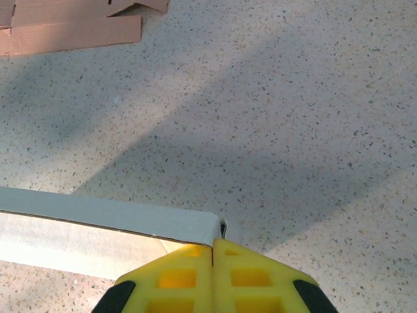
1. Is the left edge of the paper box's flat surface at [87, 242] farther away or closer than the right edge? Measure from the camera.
farther away
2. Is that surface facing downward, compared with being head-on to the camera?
yes
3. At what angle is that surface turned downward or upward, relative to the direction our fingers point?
down by 1°
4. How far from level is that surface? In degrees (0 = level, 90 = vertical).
45°
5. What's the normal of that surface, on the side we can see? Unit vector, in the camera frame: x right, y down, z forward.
(-0.22, 0.45, -0.87)
